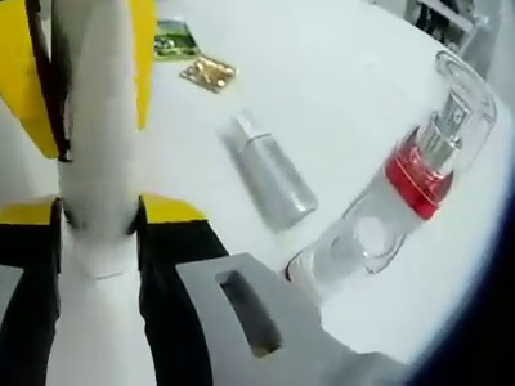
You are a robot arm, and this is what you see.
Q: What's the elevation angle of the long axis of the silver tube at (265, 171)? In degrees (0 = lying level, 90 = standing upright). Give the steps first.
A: Ends: upper (230, 119); lower (297, 223)
Axis, lower to upper (right, down, forward): [-0.48, -0.78, 0.40]
Up: [0.29, -0.54, -0.79]
Result: 2°.
